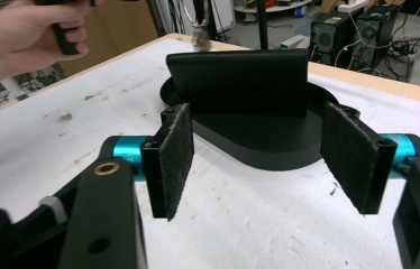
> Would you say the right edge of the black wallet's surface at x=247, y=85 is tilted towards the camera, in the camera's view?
yes
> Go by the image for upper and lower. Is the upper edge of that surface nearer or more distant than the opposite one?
nearer
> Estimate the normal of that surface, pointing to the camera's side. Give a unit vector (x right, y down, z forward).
[-0.33, 0.68, -0.66]
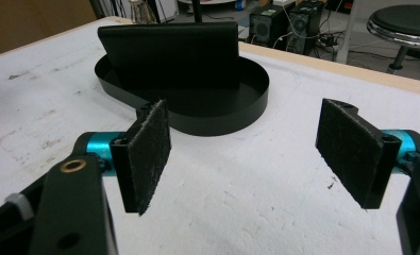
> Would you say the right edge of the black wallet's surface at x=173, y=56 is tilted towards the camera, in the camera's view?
yes
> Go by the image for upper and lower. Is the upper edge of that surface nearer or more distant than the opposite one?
nearer
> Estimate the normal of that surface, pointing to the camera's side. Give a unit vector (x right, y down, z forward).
[-0.16, 0.70, -0.70]
